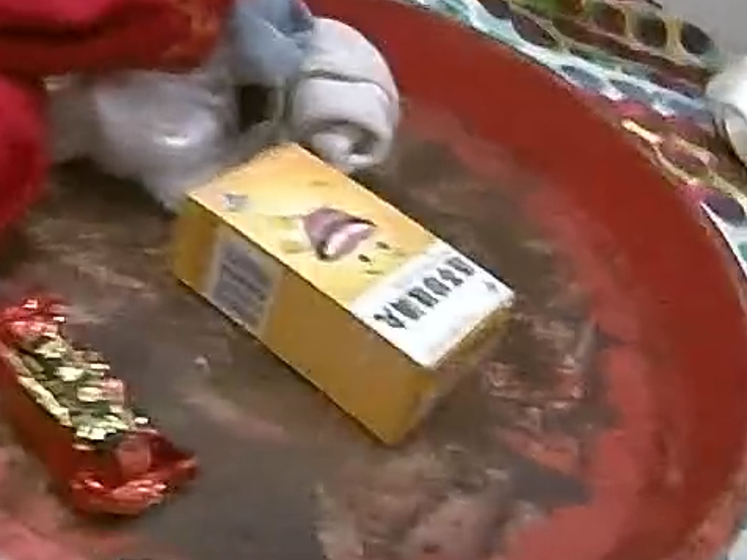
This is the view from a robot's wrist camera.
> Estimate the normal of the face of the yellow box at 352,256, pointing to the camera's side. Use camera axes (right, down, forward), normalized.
x=0.29, y=-0.75, z=-0.59
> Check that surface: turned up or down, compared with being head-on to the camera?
Up
